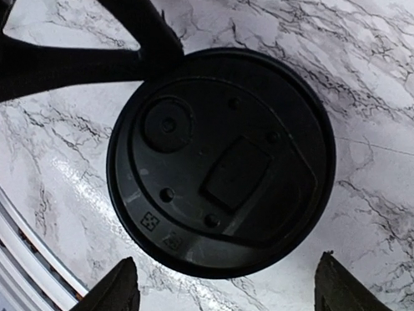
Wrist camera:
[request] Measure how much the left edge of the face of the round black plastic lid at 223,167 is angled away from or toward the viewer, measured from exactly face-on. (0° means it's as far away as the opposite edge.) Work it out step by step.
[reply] Normal (right, down, forward): [-0.14, -0.07, -0.99]
Result: 5 deg away from the viewer
